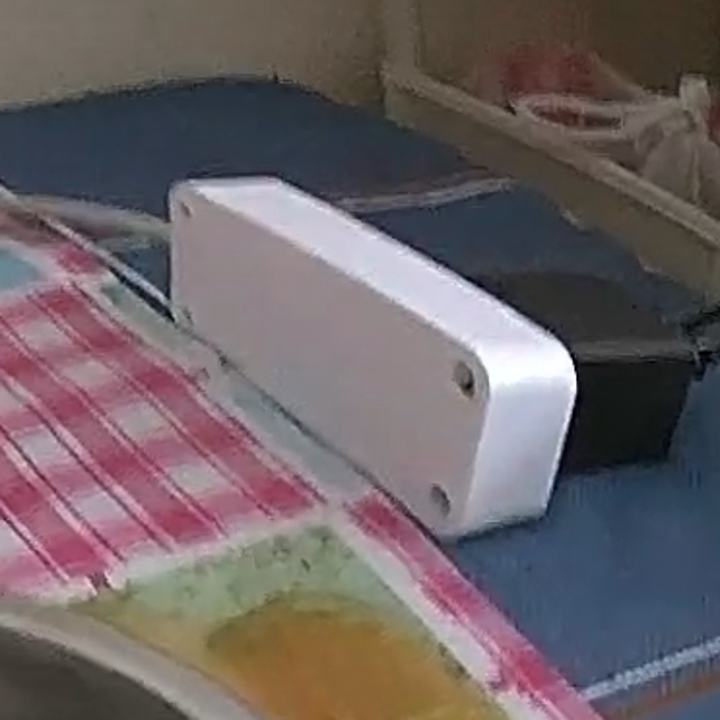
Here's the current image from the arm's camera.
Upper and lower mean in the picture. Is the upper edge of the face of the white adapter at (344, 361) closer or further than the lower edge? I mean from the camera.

Closer

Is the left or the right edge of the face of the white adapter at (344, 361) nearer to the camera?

The right edge

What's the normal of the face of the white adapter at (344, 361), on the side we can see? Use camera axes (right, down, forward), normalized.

x=-0.76, y=0.13, z=-0.64

